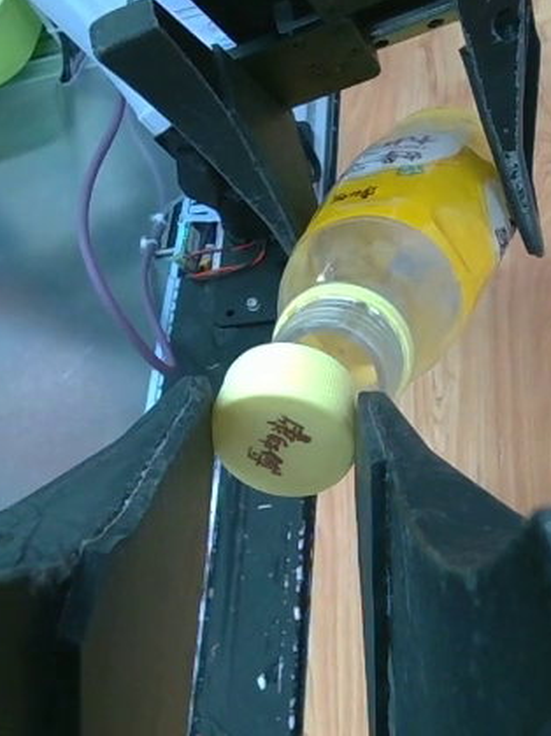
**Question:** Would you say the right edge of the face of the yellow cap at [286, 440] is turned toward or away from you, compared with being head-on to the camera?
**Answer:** toward

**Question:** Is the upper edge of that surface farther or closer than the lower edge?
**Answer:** closer

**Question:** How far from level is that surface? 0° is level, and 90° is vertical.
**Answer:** 61 degrees

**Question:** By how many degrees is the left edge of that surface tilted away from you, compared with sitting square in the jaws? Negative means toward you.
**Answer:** 9

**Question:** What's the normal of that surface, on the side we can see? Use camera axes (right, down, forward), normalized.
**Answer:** x=-0.20, y=0.56, z=-0.80

